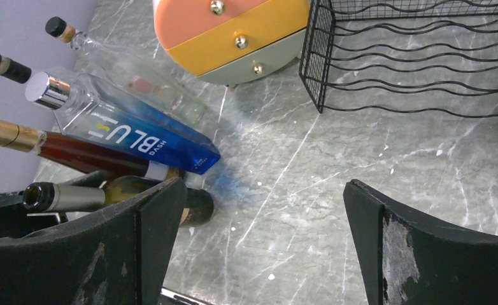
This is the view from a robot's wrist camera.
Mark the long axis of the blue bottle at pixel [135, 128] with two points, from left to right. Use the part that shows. [25, 85] and [218, 161]
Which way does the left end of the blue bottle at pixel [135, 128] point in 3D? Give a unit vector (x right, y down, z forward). x=-0.45, y=-0.24, z=-0.86
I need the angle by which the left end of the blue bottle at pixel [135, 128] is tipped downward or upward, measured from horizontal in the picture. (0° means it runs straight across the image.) Up by 21 deg.
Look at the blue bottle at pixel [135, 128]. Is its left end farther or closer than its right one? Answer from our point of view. Closer.
